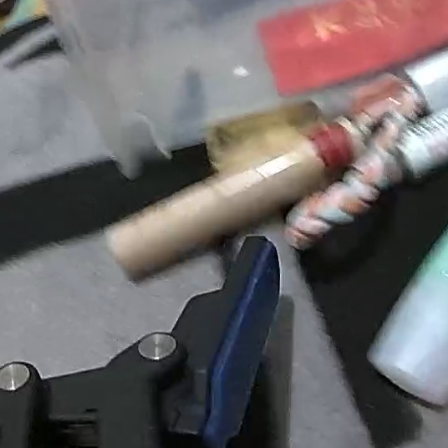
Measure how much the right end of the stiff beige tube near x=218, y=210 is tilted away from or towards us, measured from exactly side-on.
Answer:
3° towards us
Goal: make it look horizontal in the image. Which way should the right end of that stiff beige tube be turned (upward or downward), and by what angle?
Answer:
turn it 26° downward
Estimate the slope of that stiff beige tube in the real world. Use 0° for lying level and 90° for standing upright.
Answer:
4°
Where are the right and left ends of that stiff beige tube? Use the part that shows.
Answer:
x=322, y=160 and x=114, y=259
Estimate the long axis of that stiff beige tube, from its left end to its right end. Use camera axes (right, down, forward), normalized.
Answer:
x=0.90, y=-0.44, z=-0.05
